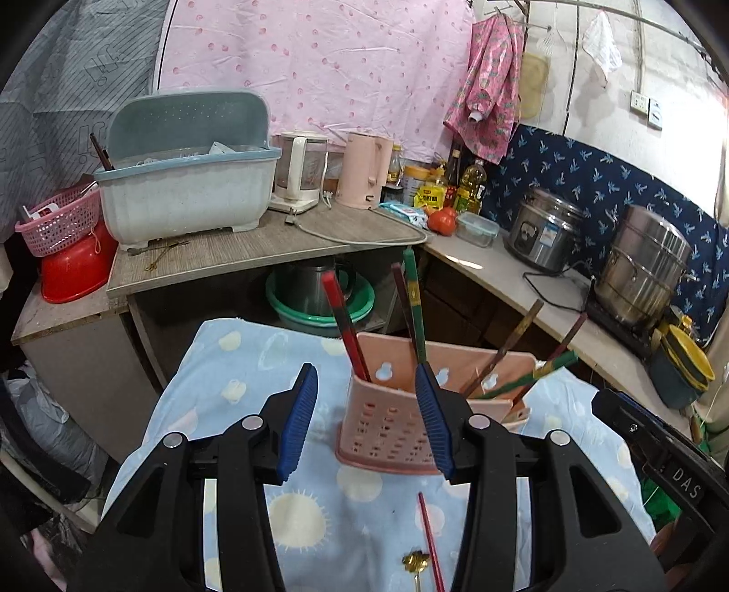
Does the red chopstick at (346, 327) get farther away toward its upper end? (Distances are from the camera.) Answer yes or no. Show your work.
Ends: upper (326, 271); lower (366, 383)
Axis, lower to upper (right, down, forward): x=-0.22, y=-0.80, z=-0.56
Result: no
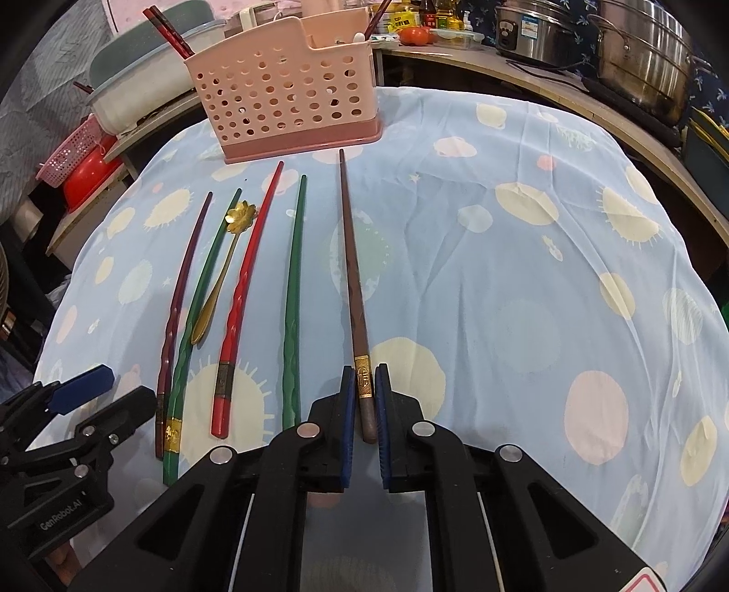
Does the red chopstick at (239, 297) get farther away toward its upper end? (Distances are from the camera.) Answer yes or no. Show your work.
Ends: upper (281, 161); lower (219, 438)
Axis, lower to upper (right, down, forward): x=-0.04, y=-0.83, z=0.56
Result: yes
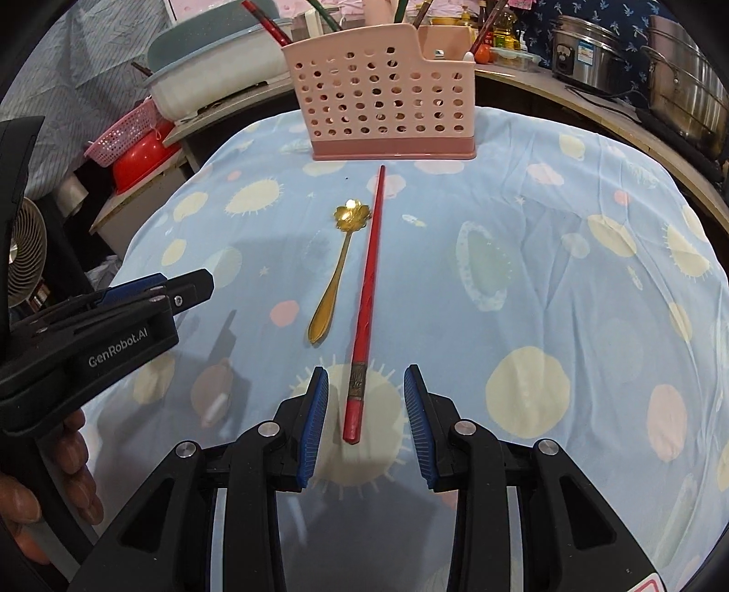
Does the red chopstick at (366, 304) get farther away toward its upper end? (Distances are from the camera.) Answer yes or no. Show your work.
Ends: upper (383, 165); lower (350, 444)
Axis, lower to upper (right, down, forward): x=0.10, y=-0.80, z=0.60
Result: yes
